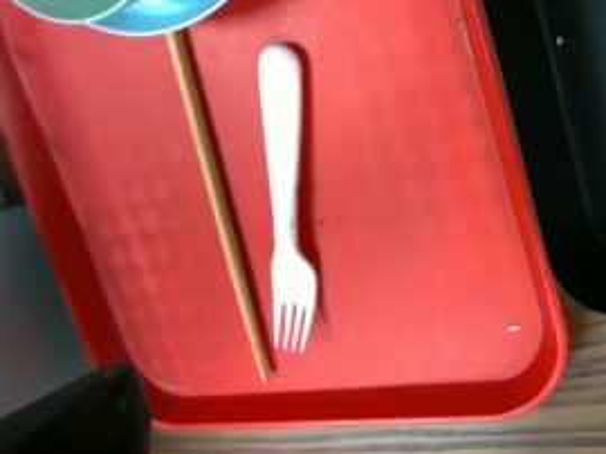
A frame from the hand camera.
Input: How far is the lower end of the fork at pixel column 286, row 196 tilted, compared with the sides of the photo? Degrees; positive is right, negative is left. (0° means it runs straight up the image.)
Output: 3
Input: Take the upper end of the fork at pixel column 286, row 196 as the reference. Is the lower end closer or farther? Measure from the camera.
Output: Farther
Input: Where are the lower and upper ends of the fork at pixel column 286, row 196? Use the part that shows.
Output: column 294, row 350 and column 278, row 45
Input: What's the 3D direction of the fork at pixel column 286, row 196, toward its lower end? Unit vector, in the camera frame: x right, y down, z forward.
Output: [0.05, 0.91, 0.40]
